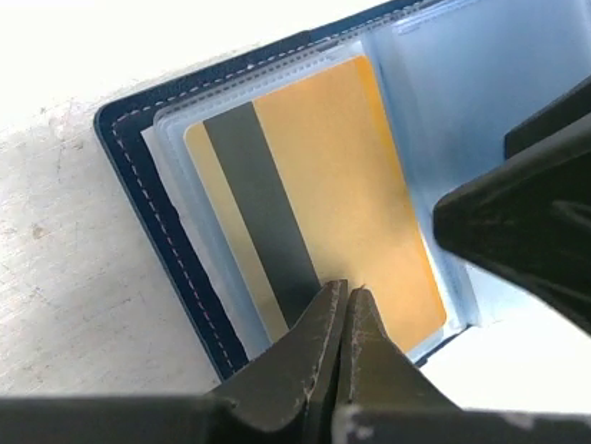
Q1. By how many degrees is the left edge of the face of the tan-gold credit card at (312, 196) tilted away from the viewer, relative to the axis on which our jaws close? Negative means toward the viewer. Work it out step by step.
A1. Normal (right, down, forward): x=0.44, y=0.13, z=-0.89
Line between the fingertips: x=0.99, y=0.01, z=-0.14
Result: -34

